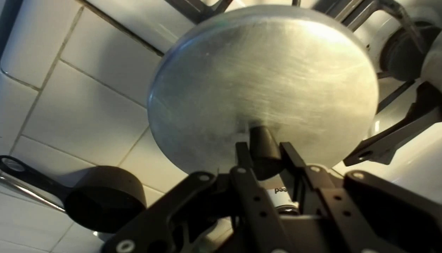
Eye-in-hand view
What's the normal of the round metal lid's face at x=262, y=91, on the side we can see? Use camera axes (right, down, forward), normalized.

(0.00, 0.65, -0.76)

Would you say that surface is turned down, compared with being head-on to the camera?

Yes

